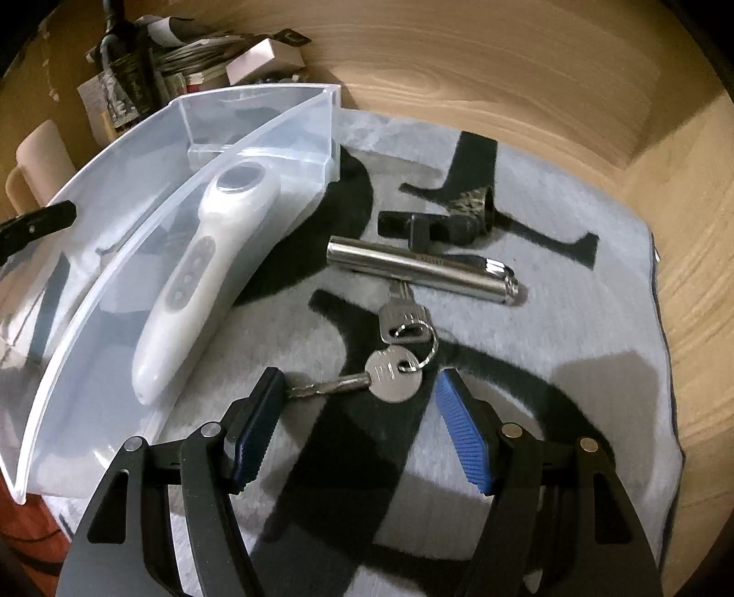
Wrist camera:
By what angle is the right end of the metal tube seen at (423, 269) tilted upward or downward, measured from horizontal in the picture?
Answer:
12° downward.
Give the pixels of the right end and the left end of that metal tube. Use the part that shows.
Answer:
(518, 291) and (326, 251)
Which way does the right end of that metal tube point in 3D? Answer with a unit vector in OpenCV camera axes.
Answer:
[0.98, 0.19, -0.09]
